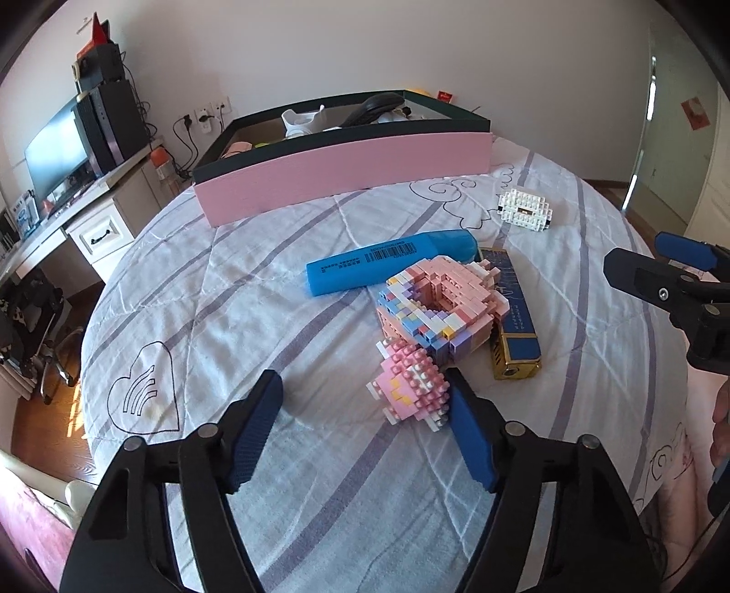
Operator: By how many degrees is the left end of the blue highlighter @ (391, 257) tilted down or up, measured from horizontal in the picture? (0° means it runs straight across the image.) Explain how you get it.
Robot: Ends: left (308, 284); right (474, 232)
Result: 17 degrees down
